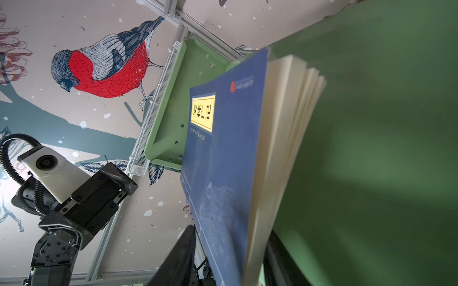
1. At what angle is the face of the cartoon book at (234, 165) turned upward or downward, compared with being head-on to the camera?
5 deg up
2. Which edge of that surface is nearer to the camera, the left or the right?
right
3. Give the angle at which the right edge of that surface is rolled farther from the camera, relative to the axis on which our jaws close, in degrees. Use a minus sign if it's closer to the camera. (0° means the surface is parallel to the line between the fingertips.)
-65
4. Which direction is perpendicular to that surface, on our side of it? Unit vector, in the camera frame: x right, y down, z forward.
(-0.90, -0.10, -0.43)
